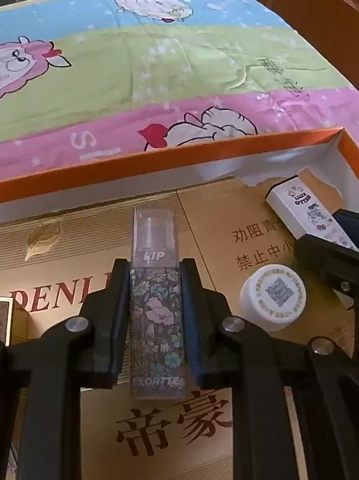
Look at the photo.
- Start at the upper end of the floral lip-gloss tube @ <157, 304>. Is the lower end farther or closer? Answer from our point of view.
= closer
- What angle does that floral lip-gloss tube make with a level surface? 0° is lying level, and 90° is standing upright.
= 3 degrees
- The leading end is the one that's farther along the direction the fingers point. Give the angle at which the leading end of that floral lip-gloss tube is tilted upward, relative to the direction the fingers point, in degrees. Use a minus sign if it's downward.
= 37
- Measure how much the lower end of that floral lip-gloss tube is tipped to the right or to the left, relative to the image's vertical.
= right by 1 degree
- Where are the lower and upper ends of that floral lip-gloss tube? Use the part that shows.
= <158, 399> and <156, 207>
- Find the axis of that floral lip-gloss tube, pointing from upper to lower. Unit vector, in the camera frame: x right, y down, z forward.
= (0.05, 0.88, -0.47)
